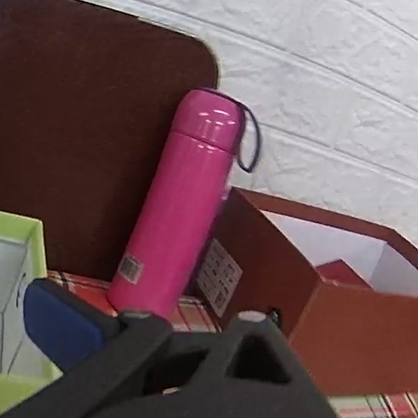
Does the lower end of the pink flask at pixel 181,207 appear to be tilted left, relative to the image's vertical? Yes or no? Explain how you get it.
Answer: Ends: lower 134,318; upper 217,91
Result: Yes
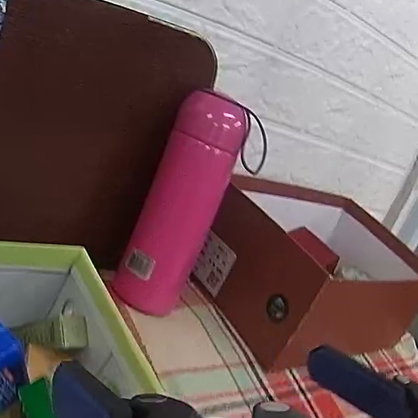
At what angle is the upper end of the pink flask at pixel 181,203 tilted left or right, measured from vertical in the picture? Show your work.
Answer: Ends: upper 221,94; lower 135,309
Result: 22° right
